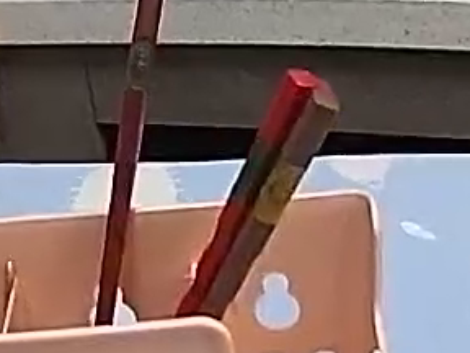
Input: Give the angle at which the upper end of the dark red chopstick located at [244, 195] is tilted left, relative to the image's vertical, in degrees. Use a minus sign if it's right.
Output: -26
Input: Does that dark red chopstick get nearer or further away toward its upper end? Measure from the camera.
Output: Nearer.
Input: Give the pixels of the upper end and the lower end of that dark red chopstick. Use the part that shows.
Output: [305, 71] and [183, 319]
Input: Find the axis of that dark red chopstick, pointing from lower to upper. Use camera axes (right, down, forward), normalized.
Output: [0.35, -0.75, -0.56]
